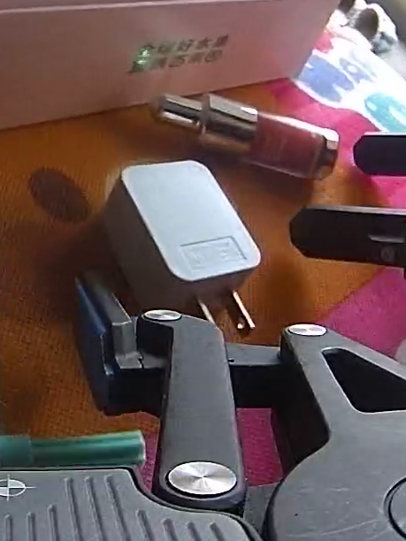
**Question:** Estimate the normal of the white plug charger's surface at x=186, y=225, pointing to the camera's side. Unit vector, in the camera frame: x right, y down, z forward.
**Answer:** [0.42, -0.56, -0.71]

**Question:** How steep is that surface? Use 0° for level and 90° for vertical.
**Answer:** 2 degrees.

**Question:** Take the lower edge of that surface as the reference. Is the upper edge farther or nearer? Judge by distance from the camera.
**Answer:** Farther.

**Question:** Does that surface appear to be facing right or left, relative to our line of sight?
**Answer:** Right.

